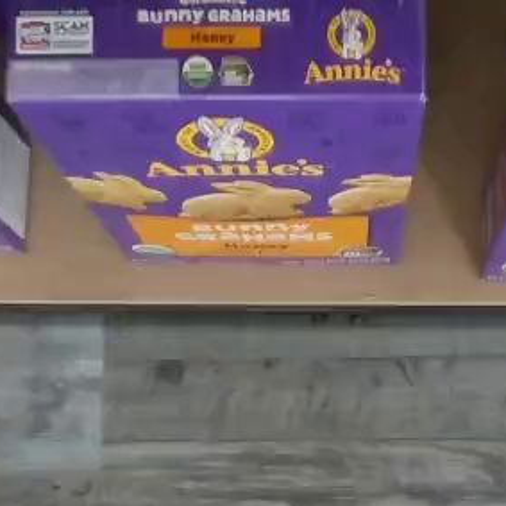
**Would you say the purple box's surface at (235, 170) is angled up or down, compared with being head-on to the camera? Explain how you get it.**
Normal (right, down, forward): (-0.01, 0.96, -0.29)
Result: Down

